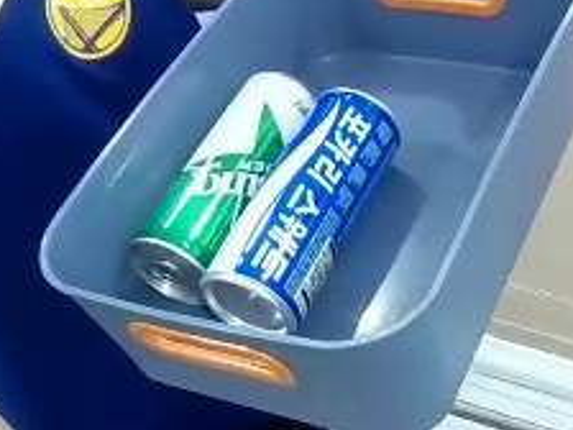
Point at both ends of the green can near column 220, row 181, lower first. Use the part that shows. column 152, row 287 and column 292, row 77
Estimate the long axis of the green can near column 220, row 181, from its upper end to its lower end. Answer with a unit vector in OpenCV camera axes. (-0.46, 0.75, -0.48)
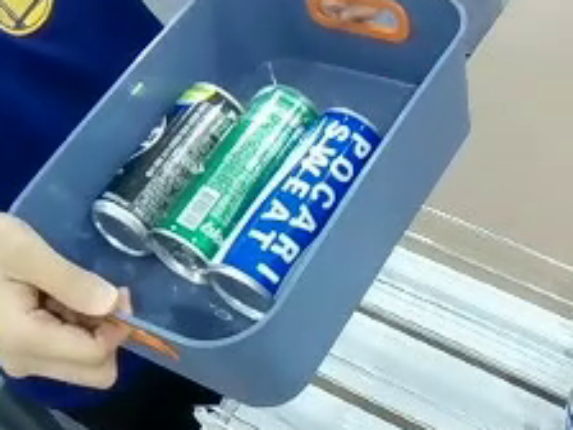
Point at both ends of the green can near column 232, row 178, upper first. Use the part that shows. column 299, row 92 and column 167, row 265
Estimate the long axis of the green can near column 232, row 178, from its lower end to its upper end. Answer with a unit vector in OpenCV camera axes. (0.55, -0.76, 0.34)
